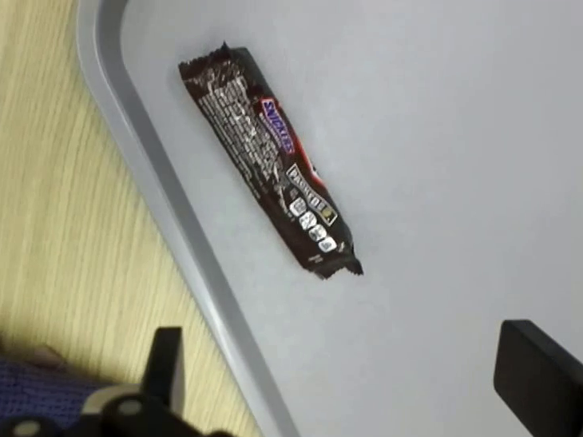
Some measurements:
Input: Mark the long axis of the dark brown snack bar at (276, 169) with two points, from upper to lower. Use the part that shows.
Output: (205, 46) and (344, 284)
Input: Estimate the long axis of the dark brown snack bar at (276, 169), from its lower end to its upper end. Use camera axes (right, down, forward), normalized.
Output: (-0.50, -0.84, -0.21)
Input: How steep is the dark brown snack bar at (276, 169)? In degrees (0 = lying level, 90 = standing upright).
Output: 3 deg
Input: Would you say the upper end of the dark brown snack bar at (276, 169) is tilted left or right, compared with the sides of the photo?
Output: left
